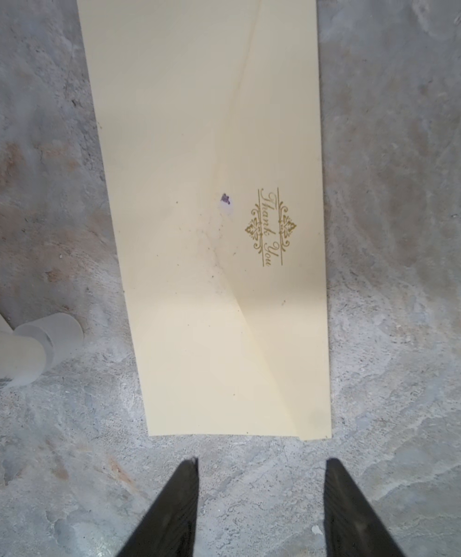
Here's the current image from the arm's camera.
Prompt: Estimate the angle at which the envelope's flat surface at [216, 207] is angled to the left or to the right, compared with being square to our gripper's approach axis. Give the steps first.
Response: Normal (right, down, forward): [-0.19, 0.13, -0.97]
Fingers: [0.06, -0.39, 0.92]
Result: 8° left

